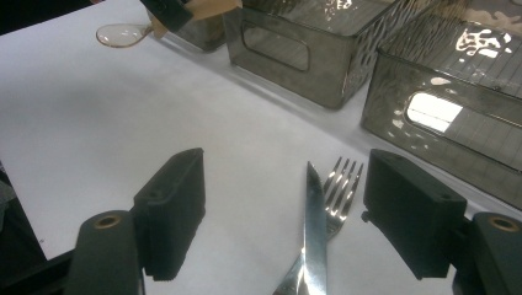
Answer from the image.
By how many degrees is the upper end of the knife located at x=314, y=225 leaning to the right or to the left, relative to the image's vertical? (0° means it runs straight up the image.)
0°

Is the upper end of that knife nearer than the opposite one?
no

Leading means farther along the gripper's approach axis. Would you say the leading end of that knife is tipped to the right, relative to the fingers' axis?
yes

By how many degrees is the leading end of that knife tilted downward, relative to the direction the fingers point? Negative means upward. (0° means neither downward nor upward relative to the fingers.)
-33

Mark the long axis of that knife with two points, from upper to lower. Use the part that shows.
x=314, y=162 and x=314, y=294

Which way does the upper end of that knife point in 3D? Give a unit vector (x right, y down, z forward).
(0.13, -0.76, 0.64)

